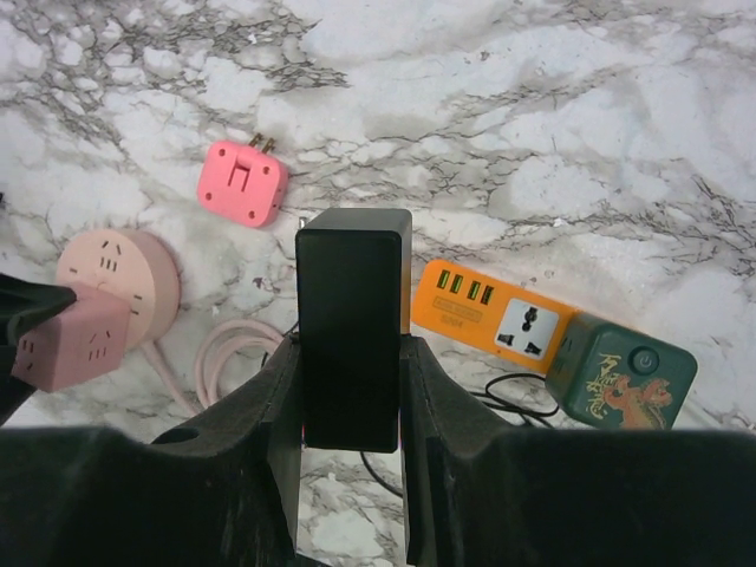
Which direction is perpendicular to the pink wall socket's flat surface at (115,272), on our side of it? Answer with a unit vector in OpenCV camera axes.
(-0.17, 0.07, -0.98)
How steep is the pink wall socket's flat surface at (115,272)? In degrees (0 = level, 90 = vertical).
3 degrees
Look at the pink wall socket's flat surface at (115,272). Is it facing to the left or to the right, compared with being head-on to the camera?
to the left
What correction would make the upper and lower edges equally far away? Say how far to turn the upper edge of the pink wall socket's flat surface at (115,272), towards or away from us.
turn it 4 degrees away from us
